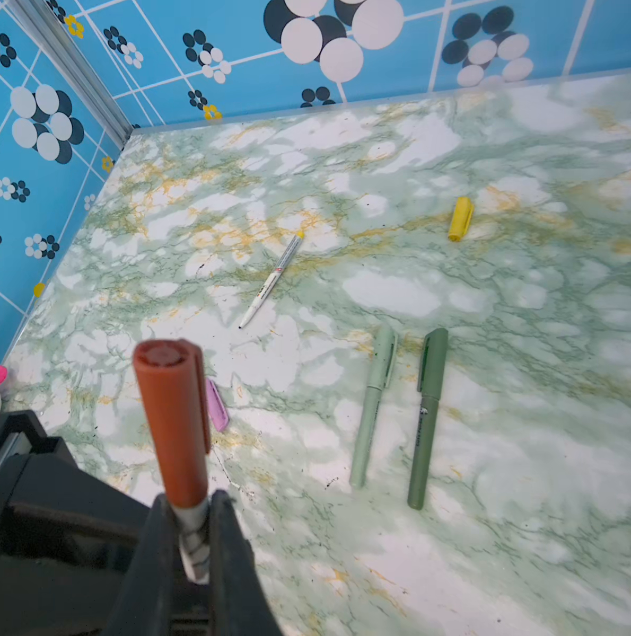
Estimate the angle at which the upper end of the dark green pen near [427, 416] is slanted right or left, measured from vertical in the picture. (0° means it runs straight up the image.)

right by 7°

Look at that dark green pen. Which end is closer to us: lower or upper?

the lower end

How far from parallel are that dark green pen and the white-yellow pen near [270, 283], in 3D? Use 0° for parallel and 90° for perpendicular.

20°

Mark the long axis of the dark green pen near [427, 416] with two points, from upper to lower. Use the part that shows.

[438, 327] and [415, 509]

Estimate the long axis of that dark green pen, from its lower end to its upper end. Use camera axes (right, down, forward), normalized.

(0.21, -0.91, 0.35)

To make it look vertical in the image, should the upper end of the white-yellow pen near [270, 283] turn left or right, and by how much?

turn it left by 33°

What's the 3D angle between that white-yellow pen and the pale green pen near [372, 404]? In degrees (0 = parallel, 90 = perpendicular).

17°

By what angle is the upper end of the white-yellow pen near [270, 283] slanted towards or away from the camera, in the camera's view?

away from the camera by 14°

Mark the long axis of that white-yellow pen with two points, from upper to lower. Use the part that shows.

[301, 235] and [240, 329]

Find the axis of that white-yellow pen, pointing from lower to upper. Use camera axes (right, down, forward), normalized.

(0.52, -0.82, 0.23)

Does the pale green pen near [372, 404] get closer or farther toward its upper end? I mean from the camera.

farther

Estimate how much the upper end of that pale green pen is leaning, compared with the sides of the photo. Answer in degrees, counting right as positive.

13

